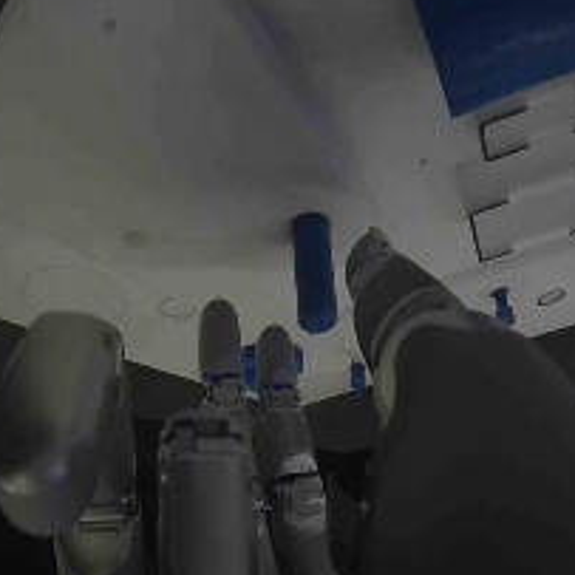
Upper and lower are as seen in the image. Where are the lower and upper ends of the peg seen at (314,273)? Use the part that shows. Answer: (318,333) and (310,213)
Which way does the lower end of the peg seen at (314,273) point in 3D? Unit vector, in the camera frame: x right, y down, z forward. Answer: [0.06, 0.91, -0.40]
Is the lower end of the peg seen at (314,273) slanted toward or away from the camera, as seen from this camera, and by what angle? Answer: 25° toward the camera.
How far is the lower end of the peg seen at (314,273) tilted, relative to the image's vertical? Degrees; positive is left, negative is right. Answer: -4
